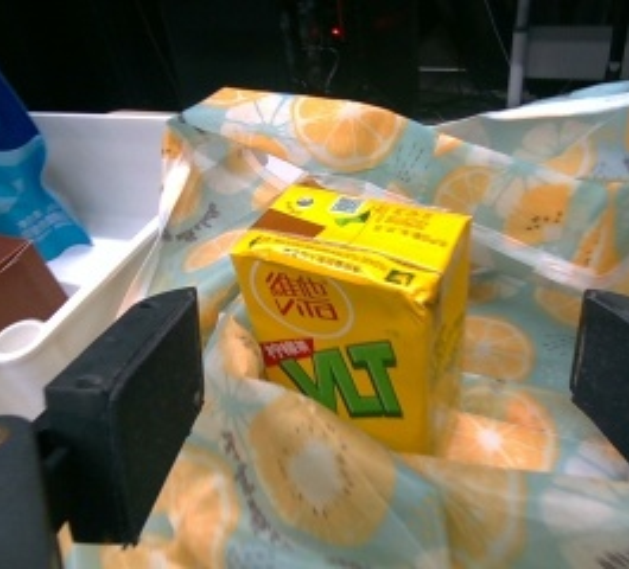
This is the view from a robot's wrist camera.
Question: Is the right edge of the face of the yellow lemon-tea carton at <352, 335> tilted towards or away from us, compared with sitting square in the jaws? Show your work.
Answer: Normal (right, down, forward): x=-0.49, y=0.59, z=-0.64
Line between the fingertips: x=1.00, y=0.01, z=-0.04
Result: Towards.

